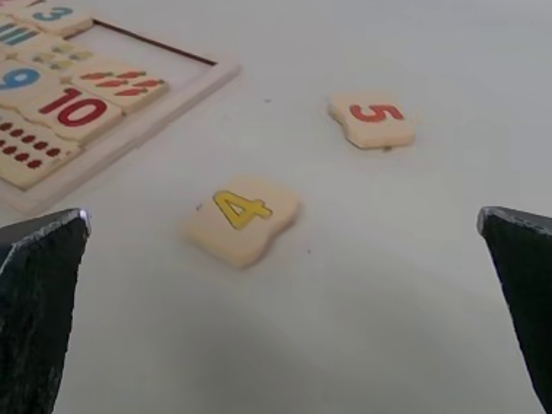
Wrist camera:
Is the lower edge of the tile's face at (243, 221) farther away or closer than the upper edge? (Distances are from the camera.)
Closer.
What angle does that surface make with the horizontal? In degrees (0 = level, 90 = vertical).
1°.
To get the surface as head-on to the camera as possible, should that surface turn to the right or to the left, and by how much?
Turn it left by 3°.
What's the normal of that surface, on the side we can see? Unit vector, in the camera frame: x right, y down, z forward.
(0.07, -0.73, -0.67)
